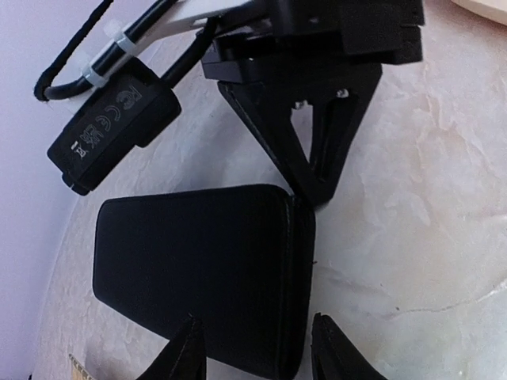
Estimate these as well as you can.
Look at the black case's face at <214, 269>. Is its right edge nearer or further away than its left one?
nearer
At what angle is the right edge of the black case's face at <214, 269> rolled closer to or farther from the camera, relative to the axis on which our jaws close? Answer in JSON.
{"direction": "closer", "degrees": 35}
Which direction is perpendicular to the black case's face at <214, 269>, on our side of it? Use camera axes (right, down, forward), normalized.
(-0.58, -0.21, -0.79)
